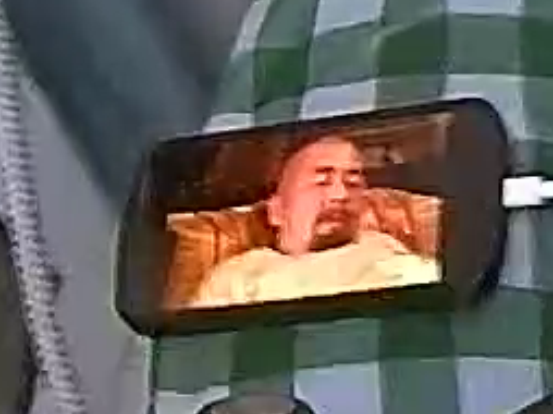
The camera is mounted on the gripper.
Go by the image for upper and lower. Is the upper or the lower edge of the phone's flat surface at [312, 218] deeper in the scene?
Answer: upper
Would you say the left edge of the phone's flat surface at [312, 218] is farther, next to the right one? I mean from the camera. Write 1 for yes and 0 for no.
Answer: 1
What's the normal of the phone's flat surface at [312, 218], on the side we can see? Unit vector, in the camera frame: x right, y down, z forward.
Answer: (-0.45, -0.52, -0.73)
